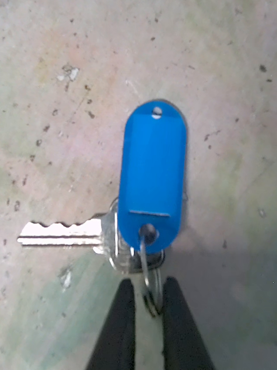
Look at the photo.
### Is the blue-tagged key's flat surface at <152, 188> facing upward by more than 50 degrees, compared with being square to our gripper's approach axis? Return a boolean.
false

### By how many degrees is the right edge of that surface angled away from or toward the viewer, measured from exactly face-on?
away by 3 degrees

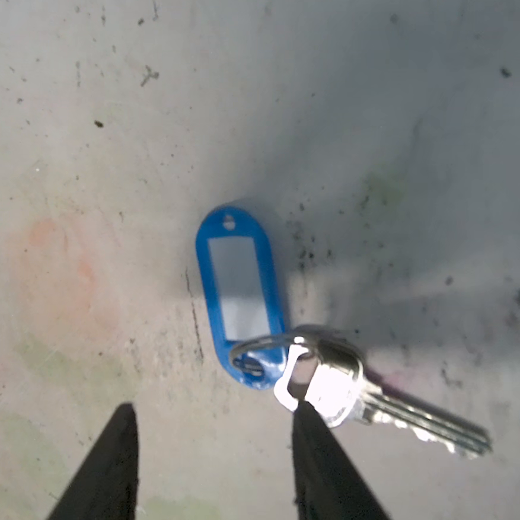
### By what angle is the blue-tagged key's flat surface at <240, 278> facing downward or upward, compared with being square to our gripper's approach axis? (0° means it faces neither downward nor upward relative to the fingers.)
up by 10 degrees

